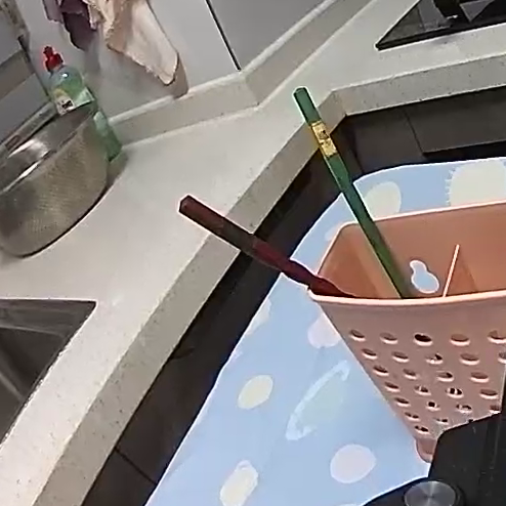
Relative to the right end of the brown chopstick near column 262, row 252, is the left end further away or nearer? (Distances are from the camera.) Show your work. Ends: left column 180, row 202; right column 346, row 299
Axis, right to left (right, down, forward): (-0.82, -0.46, -0.33)
Result: nearer
